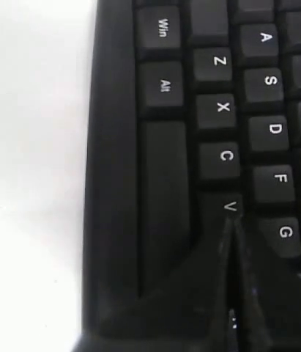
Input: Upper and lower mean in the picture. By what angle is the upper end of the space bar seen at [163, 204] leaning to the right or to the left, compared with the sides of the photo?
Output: right by 2 deg
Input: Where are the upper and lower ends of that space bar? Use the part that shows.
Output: [167, 121] and [159, 294]
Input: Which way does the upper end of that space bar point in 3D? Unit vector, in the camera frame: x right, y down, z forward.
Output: [0.04, -0.99, 0.15]
